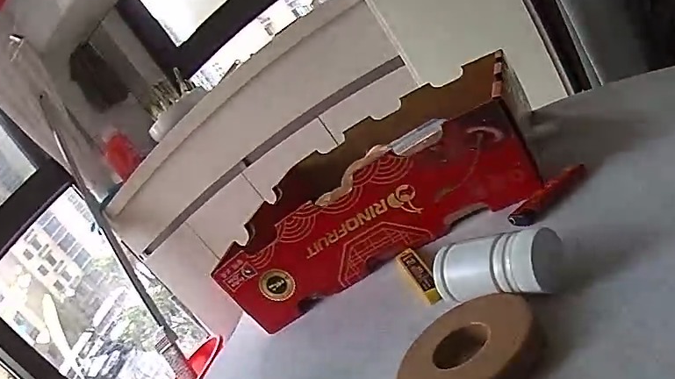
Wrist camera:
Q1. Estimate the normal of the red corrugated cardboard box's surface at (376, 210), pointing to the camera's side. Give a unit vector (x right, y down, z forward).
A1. (-0.20, 0.41, -0.89)

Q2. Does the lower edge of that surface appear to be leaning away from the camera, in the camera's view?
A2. yes

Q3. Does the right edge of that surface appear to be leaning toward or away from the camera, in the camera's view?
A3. toward

